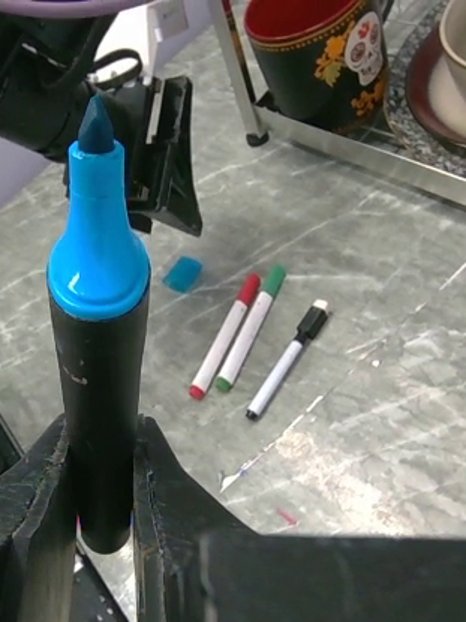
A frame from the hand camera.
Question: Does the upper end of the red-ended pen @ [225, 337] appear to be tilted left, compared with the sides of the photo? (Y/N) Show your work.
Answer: Ends: upper [257, 275]; lower [193, 397]
Result: N

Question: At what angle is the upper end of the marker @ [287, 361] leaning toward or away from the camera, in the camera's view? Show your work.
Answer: Ends: upper [326, 302]; lower [248, 418]
Axis, lower to upper (right, down, forward): [0.54, -0.77, 0.34]
Result: away by 19 deg

